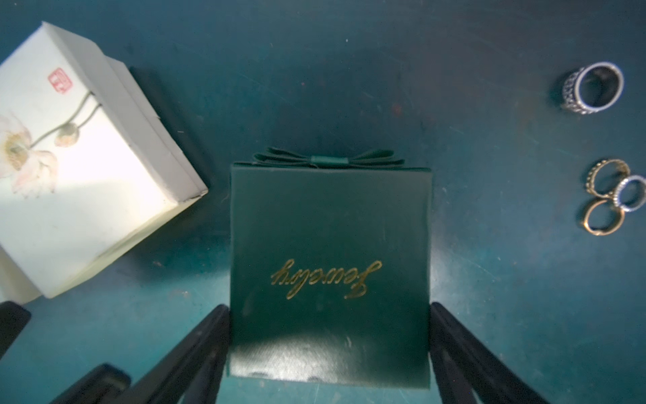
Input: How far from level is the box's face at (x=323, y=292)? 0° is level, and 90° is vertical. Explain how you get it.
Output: Normal (right, down, forward): (0.00, 0.01, -1.00)
Up: (-0.06, 0.17, -0.98)
Result: 10 degrees
